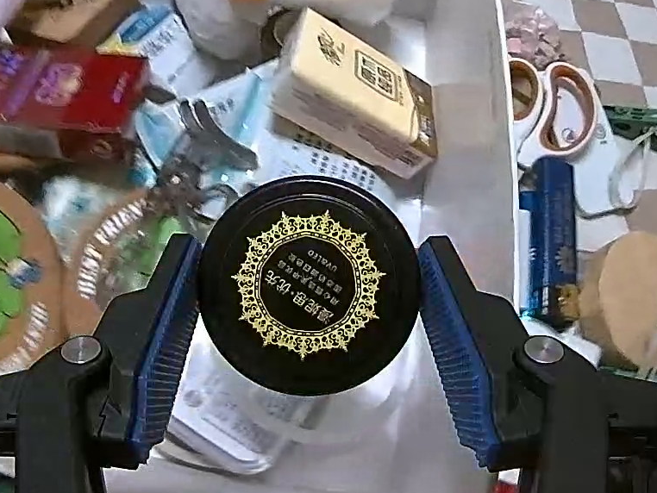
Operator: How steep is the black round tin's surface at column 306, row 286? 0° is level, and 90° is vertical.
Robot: 19°
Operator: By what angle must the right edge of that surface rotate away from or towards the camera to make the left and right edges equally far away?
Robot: Turn it 7° away from the camera
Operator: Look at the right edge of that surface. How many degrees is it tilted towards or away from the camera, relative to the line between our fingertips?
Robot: 7° towards
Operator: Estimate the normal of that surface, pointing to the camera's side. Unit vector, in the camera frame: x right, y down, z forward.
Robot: [-0.08, -0.02, -1.00]
